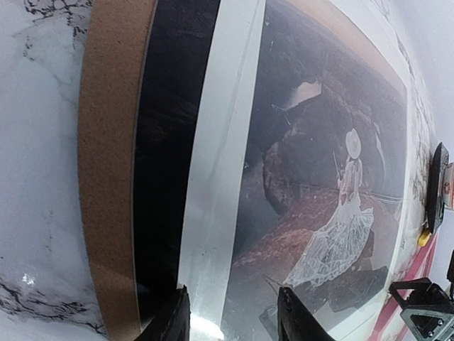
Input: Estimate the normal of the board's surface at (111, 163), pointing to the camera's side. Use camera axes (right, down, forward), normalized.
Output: x=0.51, y=0.07, z=-0.86
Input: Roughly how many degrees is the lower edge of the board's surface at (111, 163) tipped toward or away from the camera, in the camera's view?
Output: 2° away from the camera.
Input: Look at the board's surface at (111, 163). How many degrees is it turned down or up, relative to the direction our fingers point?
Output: 18° up.
